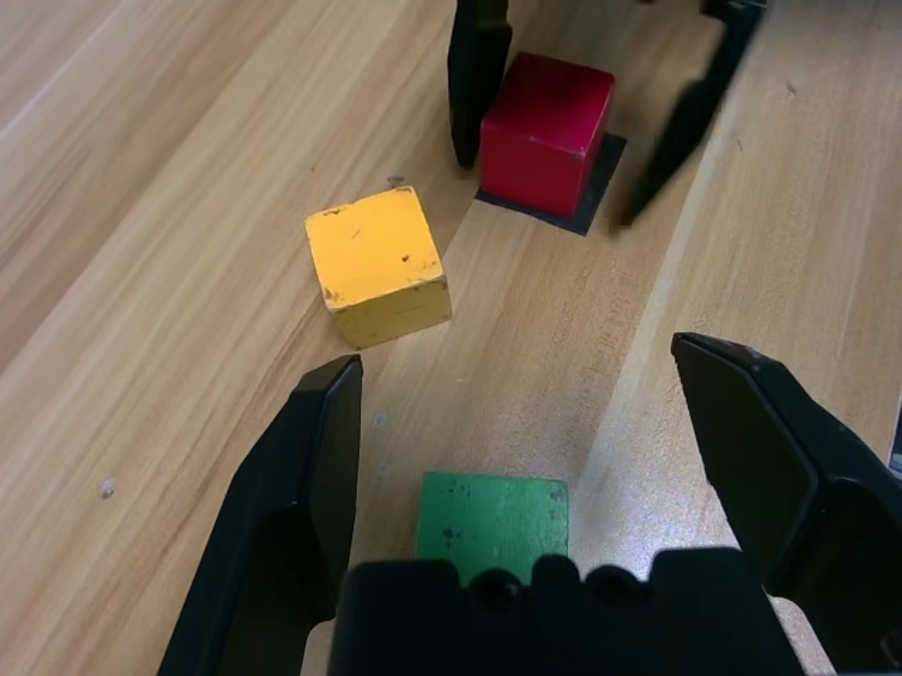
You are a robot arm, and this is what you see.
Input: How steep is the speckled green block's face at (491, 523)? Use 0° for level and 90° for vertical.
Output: 0°
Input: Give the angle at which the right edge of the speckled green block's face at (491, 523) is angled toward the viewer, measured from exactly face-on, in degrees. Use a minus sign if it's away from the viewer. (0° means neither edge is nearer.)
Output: 0
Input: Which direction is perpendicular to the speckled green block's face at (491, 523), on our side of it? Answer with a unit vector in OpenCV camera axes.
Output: [-0.06, -0.37, -0.93]
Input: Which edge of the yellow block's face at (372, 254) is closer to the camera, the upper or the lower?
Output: the lower edge
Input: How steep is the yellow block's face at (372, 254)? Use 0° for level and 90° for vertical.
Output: 0°
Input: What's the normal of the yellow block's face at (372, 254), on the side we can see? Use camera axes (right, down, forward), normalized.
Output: [-0.07, -0.37, -0.93]
